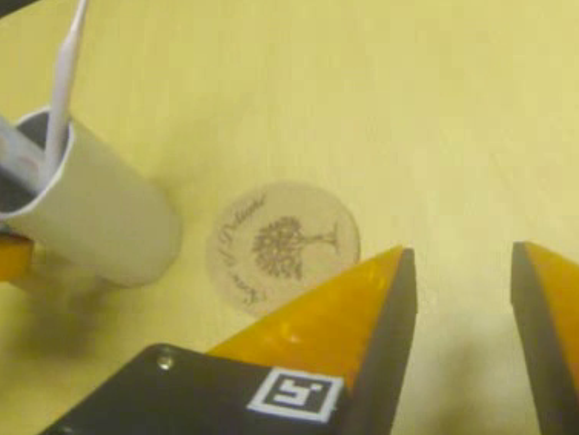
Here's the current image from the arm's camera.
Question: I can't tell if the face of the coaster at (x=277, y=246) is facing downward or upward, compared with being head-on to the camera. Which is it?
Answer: up

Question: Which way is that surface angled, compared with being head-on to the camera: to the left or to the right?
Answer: left

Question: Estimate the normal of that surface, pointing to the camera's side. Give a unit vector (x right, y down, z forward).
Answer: [-0.39, -0.41, -0.83]

